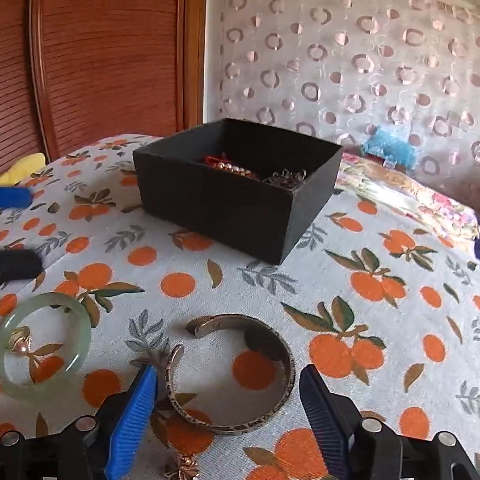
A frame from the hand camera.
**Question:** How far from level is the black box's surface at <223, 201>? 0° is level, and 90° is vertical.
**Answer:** 90°.

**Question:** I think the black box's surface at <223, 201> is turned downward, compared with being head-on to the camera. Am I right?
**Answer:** Yes.

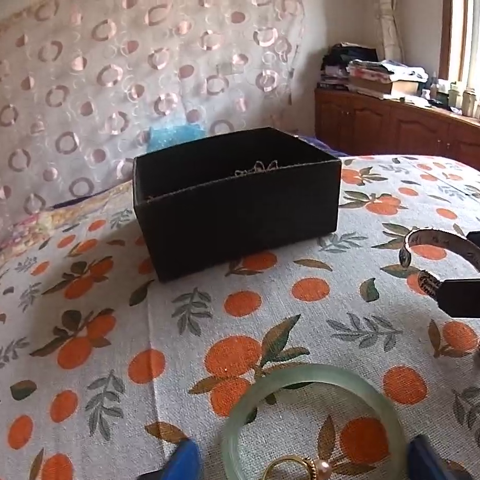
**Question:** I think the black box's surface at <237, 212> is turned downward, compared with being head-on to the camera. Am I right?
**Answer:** Yes.

